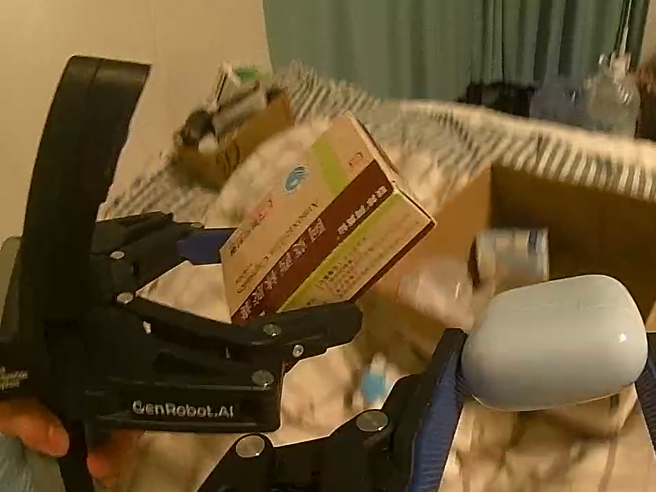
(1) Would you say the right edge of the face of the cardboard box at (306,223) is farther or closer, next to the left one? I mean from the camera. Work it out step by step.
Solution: Normal (right, down, forward): x=-0.67, y=-0.40, z=-0.62
Result: closer
